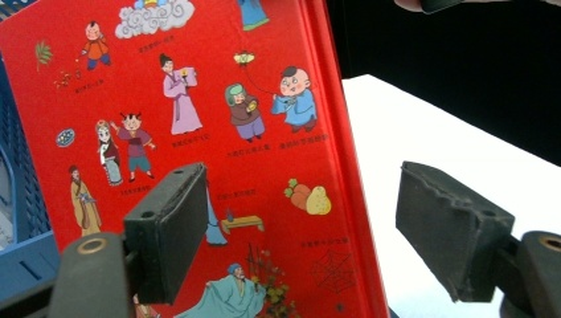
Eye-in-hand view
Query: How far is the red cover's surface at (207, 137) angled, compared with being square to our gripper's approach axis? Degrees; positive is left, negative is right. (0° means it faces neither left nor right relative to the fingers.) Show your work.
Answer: Normal (right, down, forward): [-0.30, 0.15, -0.94]
Fingers: [0.00, -0.30, 0.95]
Result: 18
